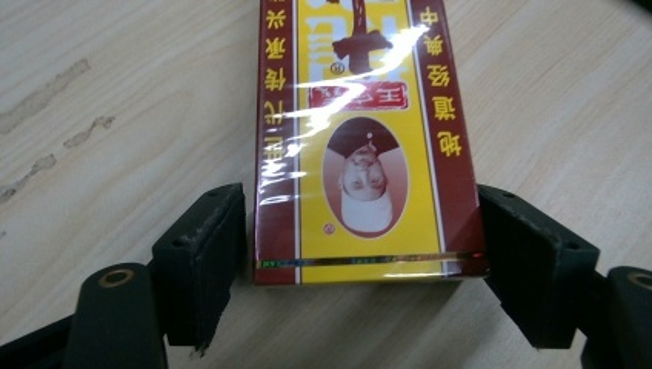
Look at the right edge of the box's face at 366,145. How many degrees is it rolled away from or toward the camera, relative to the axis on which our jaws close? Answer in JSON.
{"direction": "none", "degrees": 0}
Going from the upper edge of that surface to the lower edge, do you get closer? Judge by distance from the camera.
Yes
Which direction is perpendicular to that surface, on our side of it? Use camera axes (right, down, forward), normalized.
[-0.01, -0.29, -0.96]
